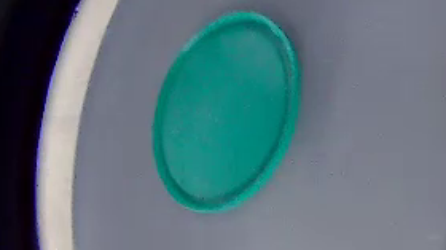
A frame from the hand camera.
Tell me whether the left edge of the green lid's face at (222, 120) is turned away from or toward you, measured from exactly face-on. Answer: away
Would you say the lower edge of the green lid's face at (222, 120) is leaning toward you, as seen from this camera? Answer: yes
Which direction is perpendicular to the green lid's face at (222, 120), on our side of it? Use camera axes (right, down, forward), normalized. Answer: x=-0.53, y=-0.18, z=-0.83
